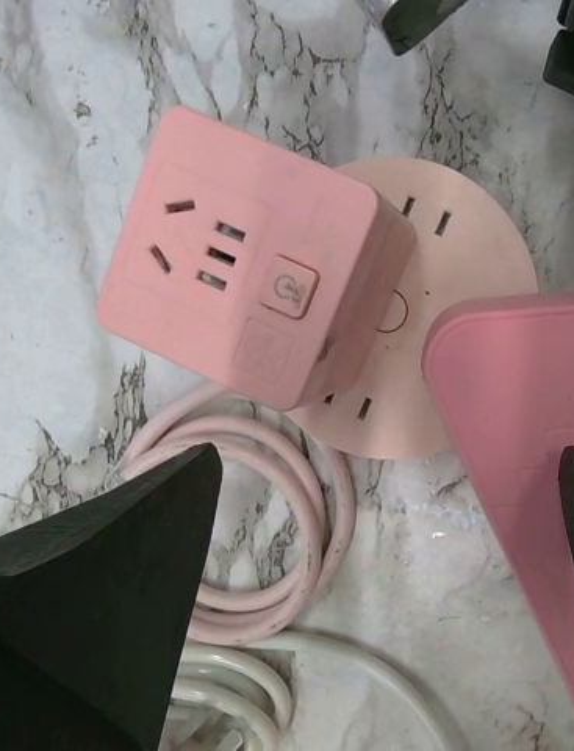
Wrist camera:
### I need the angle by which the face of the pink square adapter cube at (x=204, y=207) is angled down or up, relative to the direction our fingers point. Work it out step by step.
Normal (right, down, forward): x=-0.33, y=0.08, z=-0.94
Fingers: x=0.13, y=-0.76, z=0.64
Result: 45° up

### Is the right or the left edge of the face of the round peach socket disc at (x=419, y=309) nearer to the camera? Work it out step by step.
Normal (right, down, forward): x=-0.42, y=0.08, z=-0.90
Result: The right edge

